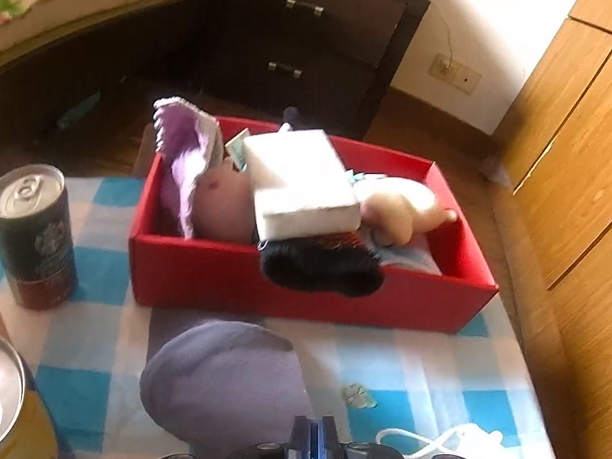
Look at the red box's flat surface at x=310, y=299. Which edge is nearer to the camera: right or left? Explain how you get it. Normal (right, down, forward): (0.09, 0.68, -0.72)
Result: the left edge
